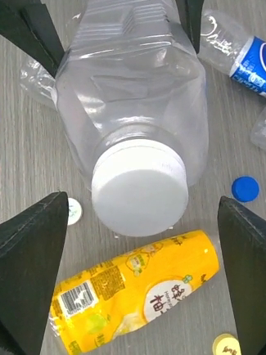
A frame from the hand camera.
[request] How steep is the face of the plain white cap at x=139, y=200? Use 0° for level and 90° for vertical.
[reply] 41°
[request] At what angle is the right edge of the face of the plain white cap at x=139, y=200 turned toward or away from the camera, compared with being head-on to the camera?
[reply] Away by 3°
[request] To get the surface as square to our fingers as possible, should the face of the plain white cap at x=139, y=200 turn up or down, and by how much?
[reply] Turn it down by 19°
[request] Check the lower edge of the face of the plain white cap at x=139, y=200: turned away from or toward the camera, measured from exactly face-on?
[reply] Away
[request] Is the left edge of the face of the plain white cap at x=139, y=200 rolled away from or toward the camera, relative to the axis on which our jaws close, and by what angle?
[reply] Toward by 3°
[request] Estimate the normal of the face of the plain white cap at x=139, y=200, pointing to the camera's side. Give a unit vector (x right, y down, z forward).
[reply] [0.02, 0.56, -0.83]
